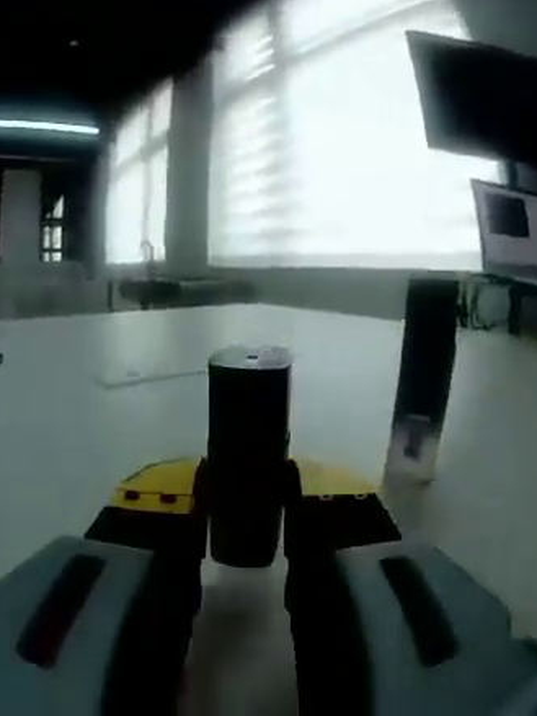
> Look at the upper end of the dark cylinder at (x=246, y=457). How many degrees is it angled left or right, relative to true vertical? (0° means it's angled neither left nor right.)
1° right
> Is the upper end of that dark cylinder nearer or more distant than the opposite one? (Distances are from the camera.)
Nearer
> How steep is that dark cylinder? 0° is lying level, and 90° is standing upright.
85°
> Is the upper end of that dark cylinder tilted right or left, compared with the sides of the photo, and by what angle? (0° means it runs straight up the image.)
3° right
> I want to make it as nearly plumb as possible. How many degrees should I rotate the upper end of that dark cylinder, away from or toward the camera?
Turn it 4° toward the camera
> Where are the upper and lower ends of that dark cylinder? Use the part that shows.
(x=251, y=346) and (x=240, y=566)
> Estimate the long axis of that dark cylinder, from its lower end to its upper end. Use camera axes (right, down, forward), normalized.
[0.04, -0.98, -0.17]
